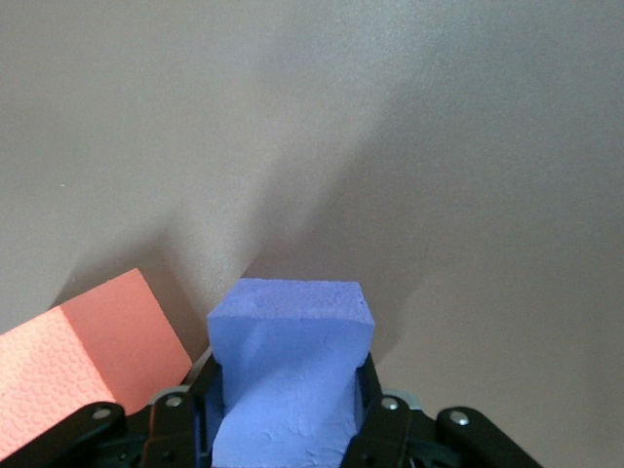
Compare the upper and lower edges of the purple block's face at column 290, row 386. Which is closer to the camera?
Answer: upper
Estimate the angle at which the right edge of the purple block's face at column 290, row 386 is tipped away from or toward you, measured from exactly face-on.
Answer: 5 degrees toward
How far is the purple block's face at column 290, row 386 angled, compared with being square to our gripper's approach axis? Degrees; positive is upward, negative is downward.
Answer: -3
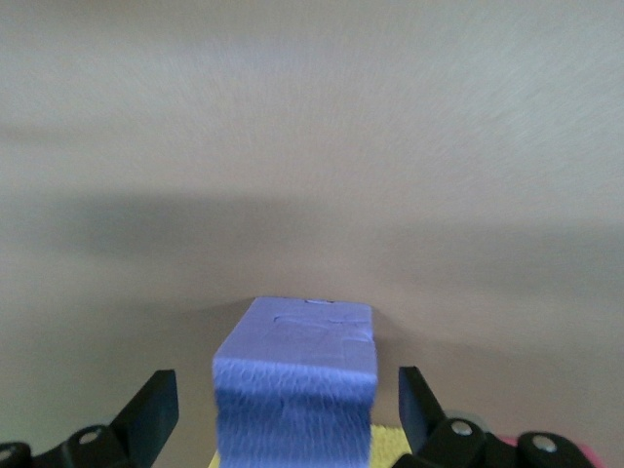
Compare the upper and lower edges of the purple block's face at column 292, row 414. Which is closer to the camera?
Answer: upper
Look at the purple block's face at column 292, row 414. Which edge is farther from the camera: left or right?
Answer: left
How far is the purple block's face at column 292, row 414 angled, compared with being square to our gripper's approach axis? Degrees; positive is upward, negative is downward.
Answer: -5
